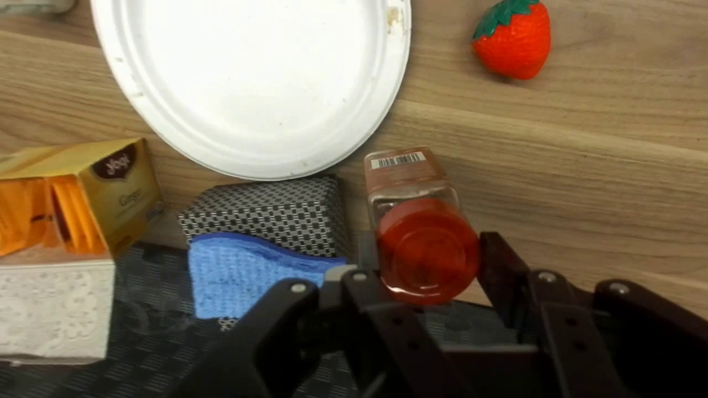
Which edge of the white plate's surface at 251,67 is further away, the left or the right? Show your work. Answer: Normal (right, down, forward): [-0.11, 0.41, -0.90]
Result: The left edge
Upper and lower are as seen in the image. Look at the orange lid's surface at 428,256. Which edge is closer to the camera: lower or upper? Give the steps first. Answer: Normal (right, down, forward): [-0.01, 0.17, -0.99]
Result: The upper edge
